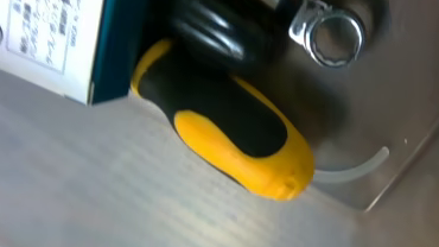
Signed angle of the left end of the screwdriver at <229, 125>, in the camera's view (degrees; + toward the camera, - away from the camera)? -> -7
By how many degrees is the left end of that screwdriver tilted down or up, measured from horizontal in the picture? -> Up by 39 degrees.
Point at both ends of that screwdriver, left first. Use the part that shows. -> <143, 54> and <305, 187>
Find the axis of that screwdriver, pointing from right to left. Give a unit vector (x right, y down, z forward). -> (-0.77, -0.63, 0.13)
